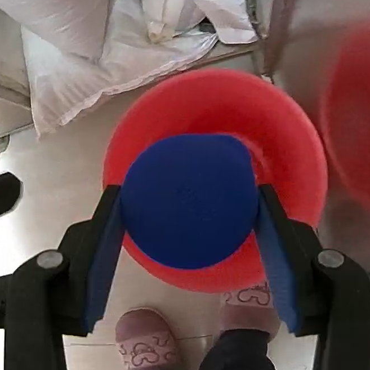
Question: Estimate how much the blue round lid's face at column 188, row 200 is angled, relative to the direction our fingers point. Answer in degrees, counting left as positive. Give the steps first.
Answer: Normal (right, down, forward): (-0.08, -0.03, -1.00)
Fingers: (0.01, -0.48, 0.88)
Result: 4

